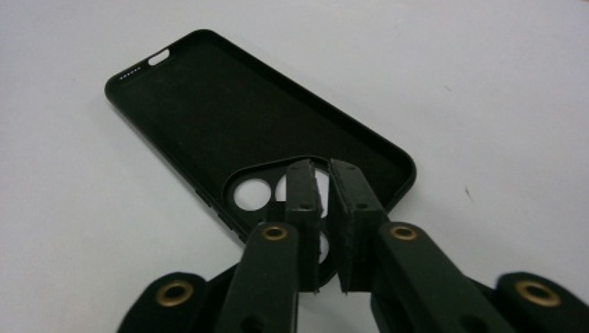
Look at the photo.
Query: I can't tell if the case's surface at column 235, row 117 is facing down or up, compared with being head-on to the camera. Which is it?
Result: Up.
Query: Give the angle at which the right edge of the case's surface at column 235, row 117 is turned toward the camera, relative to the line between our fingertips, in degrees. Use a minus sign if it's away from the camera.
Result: 3
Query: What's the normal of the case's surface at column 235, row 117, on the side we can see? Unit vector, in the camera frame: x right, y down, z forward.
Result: (-0.04, -0.53, -0.85)
